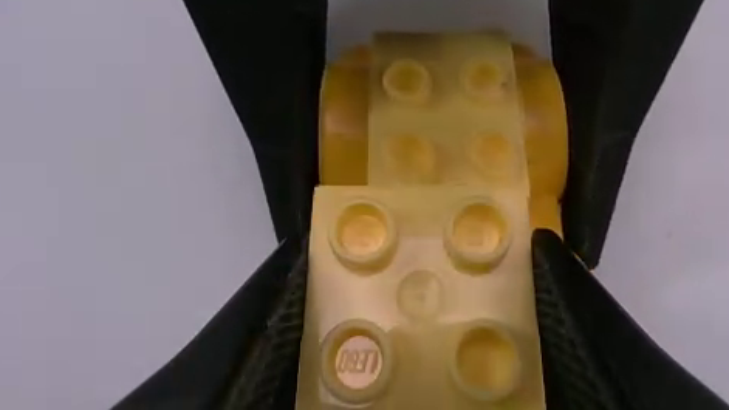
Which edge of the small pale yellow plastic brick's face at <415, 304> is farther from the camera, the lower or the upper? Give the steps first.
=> Normal (right, down, forward): [-0.04, -0.30, -0.95]
Result: Upper.
